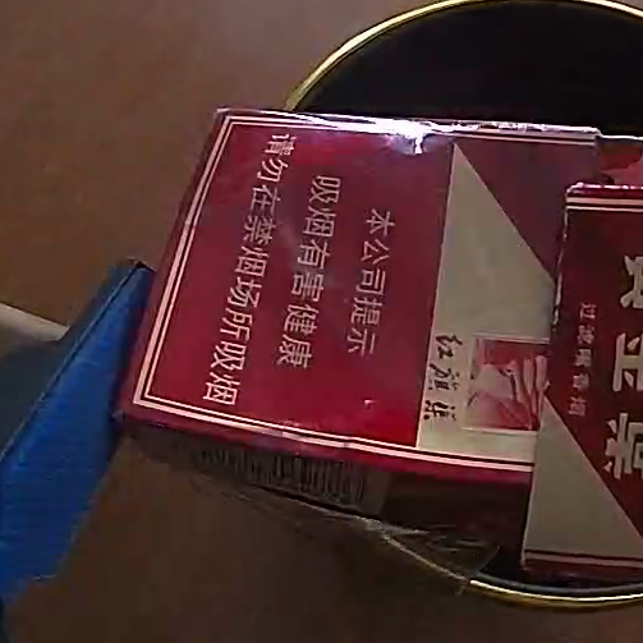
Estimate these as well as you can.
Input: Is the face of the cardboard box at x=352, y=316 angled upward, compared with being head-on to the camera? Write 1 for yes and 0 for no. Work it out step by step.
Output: Normal (right, down, forward): (-0.13, -0.34, -0.93)
Result: 1
